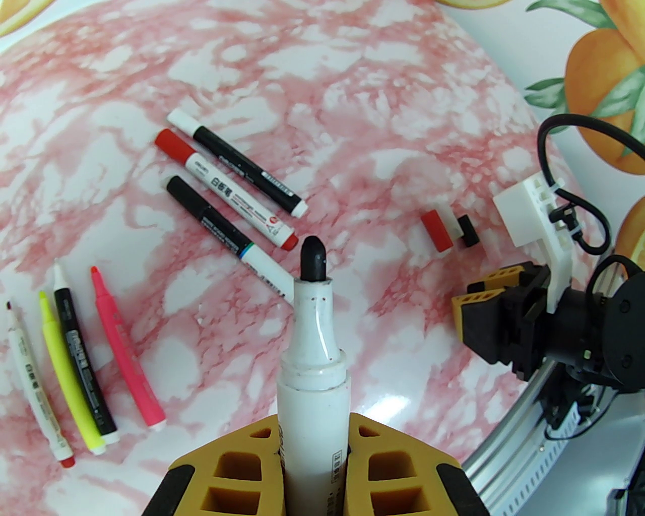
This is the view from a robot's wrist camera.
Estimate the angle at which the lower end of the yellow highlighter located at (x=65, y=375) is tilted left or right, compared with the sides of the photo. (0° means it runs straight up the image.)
20° right.
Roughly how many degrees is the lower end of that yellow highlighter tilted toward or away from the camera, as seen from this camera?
7° toward.
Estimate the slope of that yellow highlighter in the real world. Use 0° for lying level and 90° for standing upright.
1°.
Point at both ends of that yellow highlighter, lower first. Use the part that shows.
(x=100, y=454) and (x=41, y=291)
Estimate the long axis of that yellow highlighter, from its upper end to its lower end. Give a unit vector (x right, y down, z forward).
(0.43, 0.89, -0.15)
